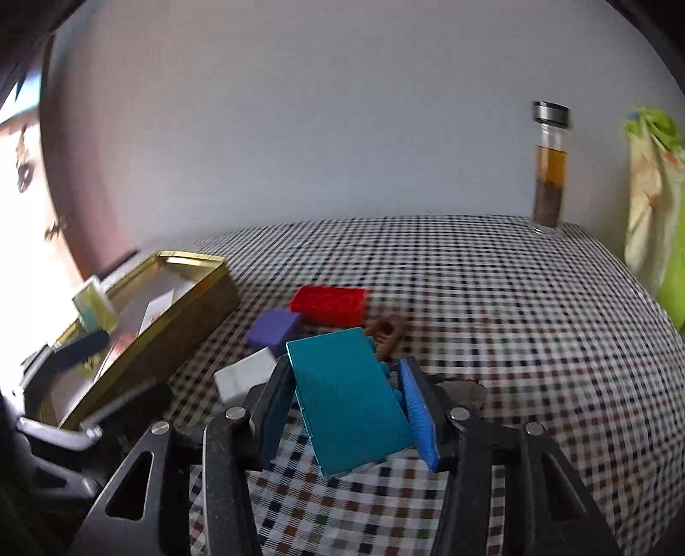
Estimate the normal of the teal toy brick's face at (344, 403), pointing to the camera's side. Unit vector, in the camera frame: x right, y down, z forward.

x=0.04, y=-0.73, z=-0.69

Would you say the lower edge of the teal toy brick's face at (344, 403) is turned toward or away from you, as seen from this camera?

Toward.

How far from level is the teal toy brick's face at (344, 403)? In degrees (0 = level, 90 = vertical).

15 degrees.

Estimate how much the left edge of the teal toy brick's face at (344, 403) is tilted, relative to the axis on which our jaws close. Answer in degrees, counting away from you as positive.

-3

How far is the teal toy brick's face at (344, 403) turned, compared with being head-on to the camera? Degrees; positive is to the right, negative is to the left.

3

